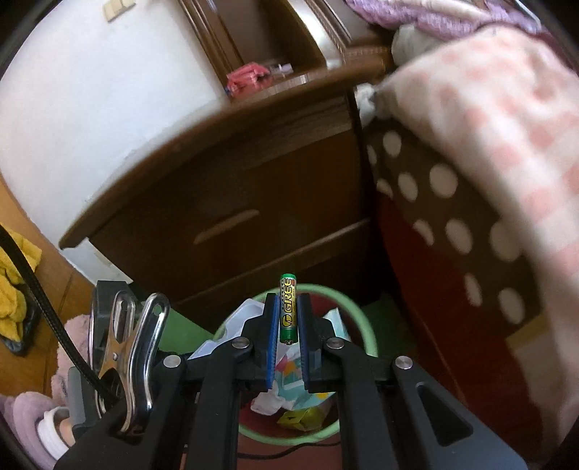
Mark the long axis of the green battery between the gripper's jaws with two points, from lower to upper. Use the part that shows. x=289, y=345 and x=288, y=274
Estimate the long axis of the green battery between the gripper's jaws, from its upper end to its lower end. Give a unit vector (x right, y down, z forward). x=0.01, y=0.79, z=-0.62
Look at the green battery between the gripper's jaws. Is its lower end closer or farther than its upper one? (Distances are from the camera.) closer
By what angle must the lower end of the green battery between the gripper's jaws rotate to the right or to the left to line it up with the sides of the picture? 0 deg
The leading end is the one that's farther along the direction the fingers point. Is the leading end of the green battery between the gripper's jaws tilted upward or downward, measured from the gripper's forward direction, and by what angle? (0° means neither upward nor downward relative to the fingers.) 39 deg up
